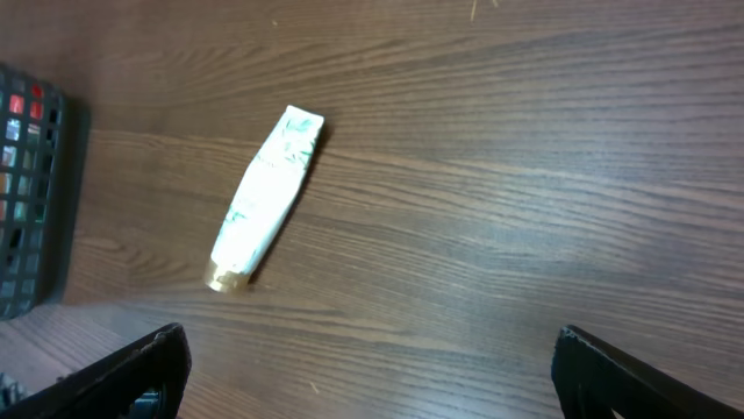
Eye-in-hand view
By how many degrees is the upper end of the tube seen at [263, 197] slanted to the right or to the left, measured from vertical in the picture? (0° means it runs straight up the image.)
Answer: 27 degrees right.
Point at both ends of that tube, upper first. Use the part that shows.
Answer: [308, 109] and [216, 290]
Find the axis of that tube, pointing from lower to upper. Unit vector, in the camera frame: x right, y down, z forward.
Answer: x=0.45, y=-0.89, z=0.04
